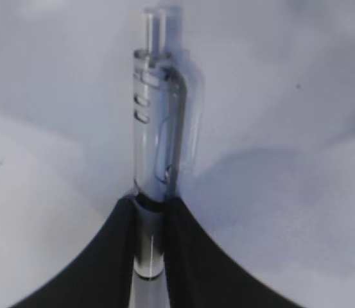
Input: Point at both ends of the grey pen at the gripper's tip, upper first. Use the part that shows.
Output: (160, 9) and (149, 278)
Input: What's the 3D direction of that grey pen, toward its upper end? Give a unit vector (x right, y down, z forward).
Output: [0.06, -0.91, -0.40]
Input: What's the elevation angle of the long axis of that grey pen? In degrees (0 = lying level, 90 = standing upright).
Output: 6 degrees.
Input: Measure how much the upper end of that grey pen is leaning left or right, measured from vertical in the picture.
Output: 2 degrees right.
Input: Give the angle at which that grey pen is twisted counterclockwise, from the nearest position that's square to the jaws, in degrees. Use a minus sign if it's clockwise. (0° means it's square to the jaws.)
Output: -1
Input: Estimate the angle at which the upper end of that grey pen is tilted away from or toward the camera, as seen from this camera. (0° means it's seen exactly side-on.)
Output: 26 degrees toward the camera.
